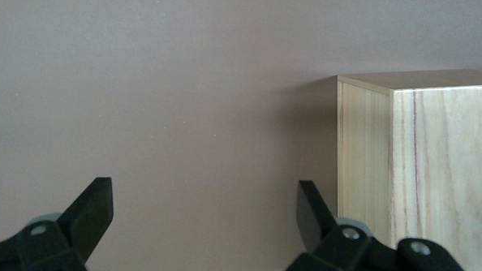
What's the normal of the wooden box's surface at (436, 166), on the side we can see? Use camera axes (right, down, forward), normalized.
x=0.05, y=0.27, z=-0.96
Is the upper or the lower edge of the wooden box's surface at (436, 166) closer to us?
Upper
